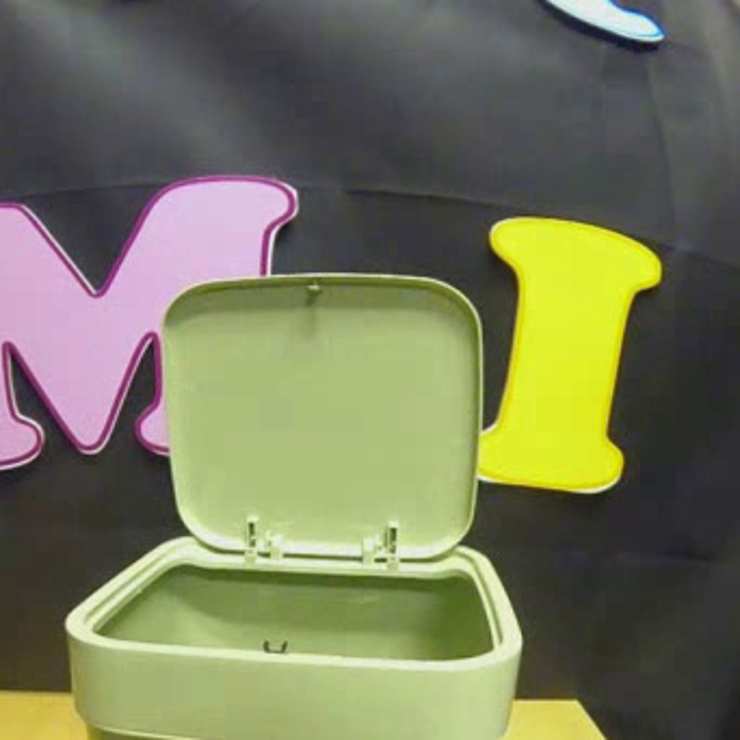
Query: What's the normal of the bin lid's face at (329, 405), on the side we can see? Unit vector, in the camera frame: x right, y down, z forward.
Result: (-0.09, 0.05, -0.99)
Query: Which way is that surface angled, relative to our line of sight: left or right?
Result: left
